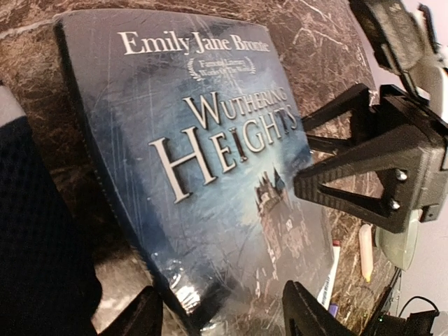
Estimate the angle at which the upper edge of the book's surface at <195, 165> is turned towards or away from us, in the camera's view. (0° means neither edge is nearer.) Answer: away from us by 11°
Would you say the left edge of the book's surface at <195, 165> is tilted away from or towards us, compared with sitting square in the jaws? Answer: towards us
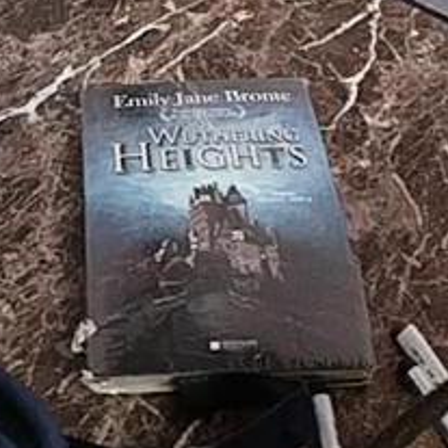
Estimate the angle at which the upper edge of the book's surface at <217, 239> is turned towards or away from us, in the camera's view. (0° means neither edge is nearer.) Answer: away from us by 37°
